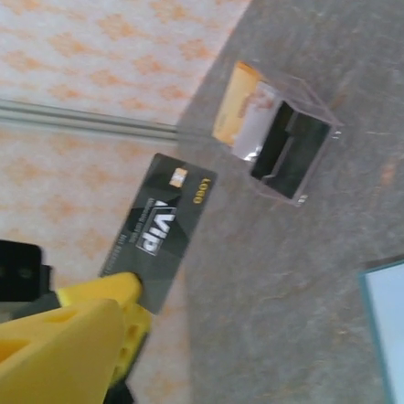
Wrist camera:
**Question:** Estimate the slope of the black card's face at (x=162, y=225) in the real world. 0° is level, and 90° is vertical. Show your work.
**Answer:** Normal (right, down, forward): (-0.52, -0.19, -0.84)
Up: (-0.94, -0.04, -0.34)
Result: 39°

